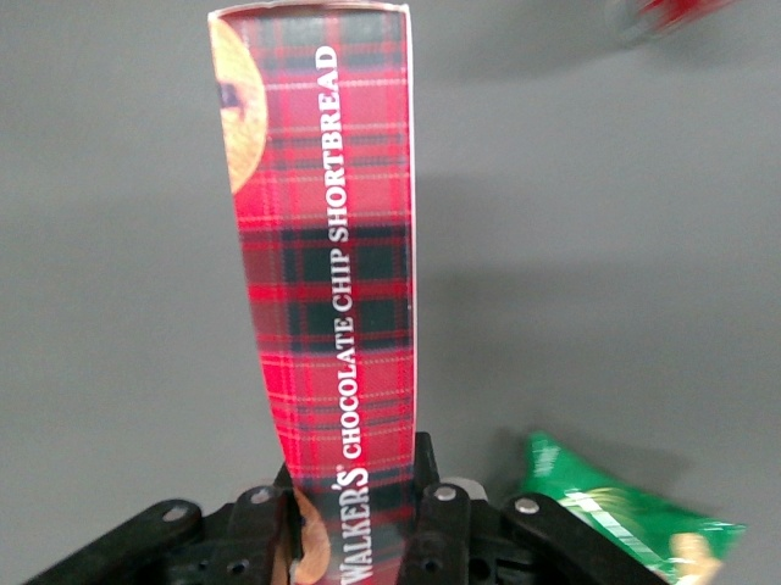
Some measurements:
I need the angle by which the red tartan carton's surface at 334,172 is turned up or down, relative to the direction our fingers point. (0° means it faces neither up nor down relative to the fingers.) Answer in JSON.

{"direction": "down", "degrees": 12}

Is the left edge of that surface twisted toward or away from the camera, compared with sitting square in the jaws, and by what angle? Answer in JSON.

{"direction": "toward", "degrees": 4}

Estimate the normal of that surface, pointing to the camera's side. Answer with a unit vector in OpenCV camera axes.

x=0.08, y=0.36, z=-0.93

